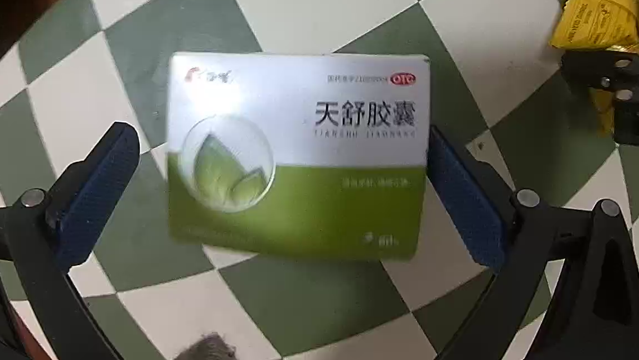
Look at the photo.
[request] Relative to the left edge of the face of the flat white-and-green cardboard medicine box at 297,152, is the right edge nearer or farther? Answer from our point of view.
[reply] nearer
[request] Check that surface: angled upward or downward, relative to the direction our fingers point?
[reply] upward
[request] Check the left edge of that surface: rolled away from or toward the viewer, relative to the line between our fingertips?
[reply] away from the viewer
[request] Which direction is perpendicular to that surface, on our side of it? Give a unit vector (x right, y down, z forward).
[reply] [-0.08, 0.20, -0.98]
